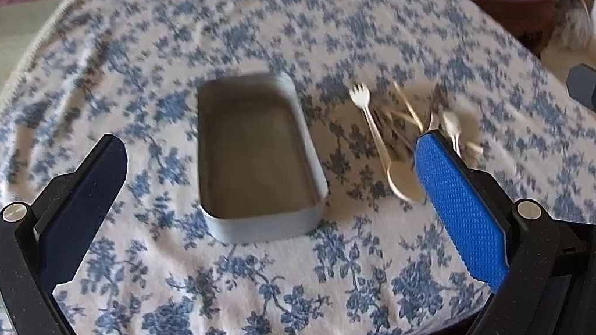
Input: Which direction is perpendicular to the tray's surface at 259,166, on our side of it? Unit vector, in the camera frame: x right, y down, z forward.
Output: (0.05, -0.60, -0.80)
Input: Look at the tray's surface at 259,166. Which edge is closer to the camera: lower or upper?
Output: the lower edge
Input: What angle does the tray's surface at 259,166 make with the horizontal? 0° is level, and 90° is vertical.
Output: 1 degree
